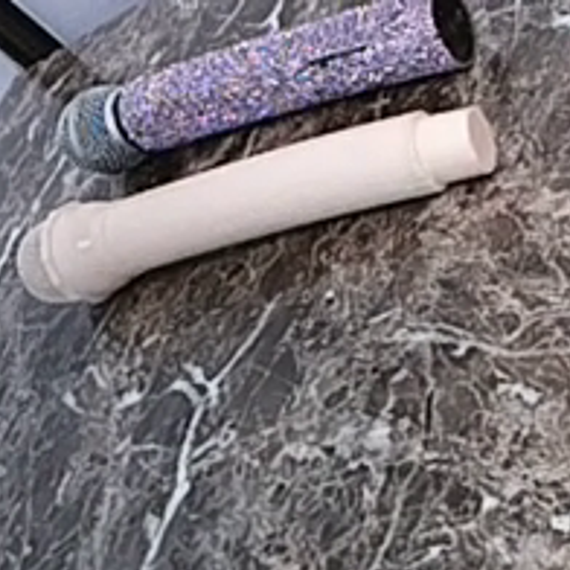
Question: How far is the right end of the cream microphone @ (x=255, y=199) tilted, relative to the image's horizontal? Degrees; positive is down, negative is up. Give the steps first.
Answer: Ends: right (x=494, y=139); left (x=21, y=275)
Result: -16

